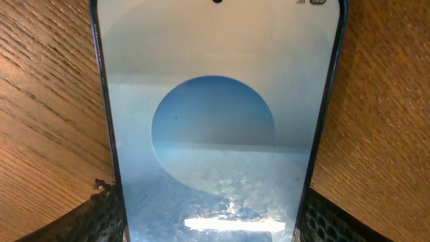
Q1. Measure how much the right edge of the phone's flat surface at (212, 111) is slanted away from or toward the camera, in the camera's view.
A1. 0°

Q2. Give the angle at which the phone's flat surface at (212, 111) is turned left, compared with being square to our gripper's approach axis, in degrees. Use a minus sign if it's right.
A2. -1

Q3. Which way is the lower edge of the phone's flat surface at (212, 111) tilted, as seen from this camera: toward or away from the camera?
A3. away from the camera

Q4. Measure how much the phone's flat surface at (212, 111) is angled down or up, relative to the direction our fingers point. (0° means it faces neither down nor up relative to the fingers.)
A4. 2° up

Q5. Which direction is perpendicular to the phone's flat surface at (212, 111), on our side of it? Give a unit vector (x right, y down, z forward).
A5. [0.01, 0.40, -0.91]

